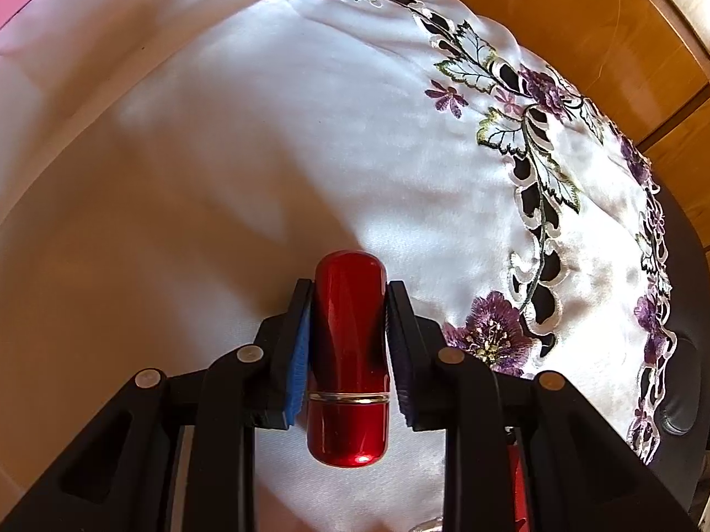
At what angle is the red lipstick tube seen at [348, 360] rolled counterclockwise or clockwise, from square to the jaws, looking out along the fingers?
1° clockwise
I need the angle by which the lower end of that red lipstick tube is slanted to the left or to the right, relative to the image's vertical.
1° to the left
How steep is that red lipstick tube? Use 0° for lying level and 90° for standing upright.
0°
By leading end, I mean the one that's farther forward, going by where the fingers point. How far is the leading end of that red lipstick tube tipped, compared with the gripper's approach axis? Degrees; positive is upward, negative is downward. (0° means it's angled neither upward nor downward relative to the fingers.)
48
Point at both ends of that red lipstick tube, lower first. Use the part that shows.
[347, 467] and [349, 251]
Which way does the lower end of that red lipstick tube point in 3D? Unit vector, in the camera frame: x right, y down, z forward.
[0.00, 0.96, -0.28]
